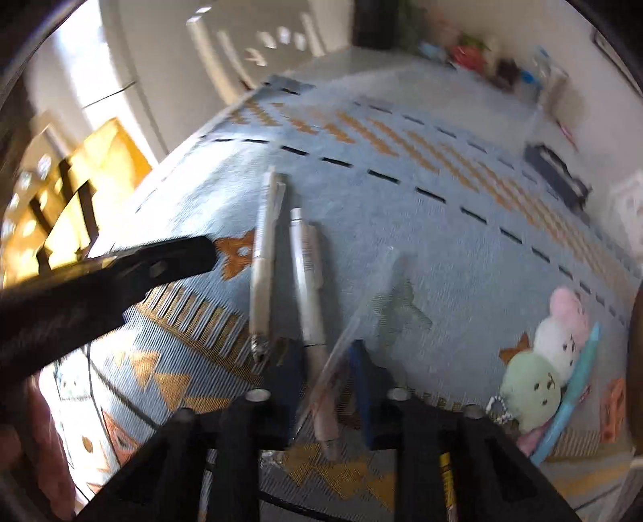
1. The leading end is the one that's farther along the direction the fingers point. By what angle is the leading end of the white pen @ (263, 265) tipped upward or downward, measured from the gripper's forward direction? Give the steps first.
Ends: upper (275, 166); lower (258, 365)
Axis, lower to upper (right, down, forward): [-0.02, -0.88, 0.47]
Fingers: [0.01, -0.16, 0.99]
Result: Up by 53°.
